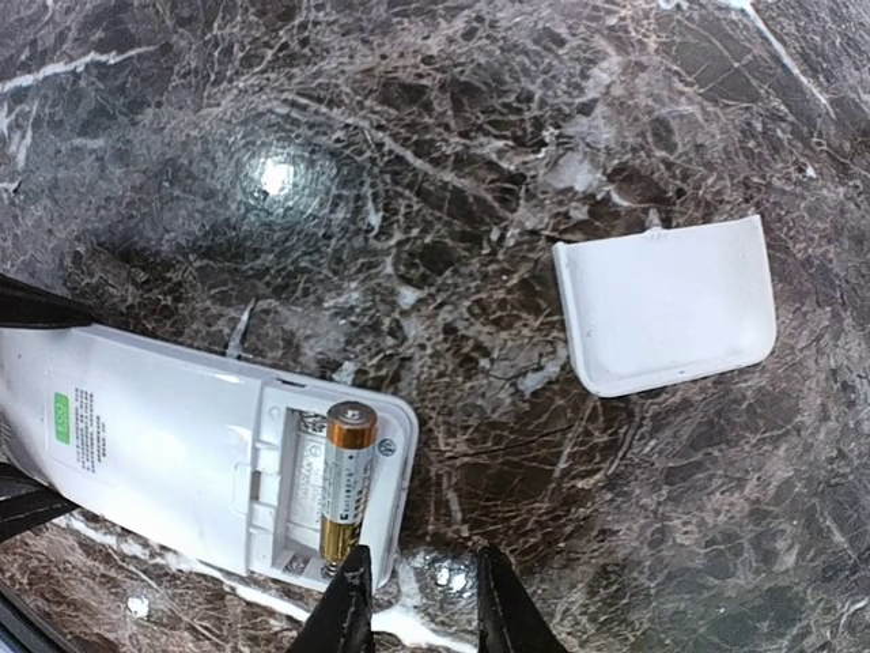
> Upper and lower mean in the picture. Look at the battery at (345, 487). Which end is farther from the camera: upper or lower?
Lower.
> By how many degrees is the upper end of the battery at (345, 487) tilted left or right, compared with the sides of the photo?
8° right.
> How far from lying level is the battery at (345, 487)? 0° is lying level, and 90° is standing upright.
17°.
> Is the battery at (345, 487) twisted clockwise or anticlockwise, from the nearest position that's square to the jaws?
Clockwise.
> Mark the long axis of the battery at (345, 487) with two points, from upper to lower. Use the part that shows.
(357, 402) and (334, 573)
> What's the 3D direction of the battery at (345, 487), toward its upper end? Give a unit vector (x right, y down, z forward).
x=0.20, y=-0.92, z=-0.34
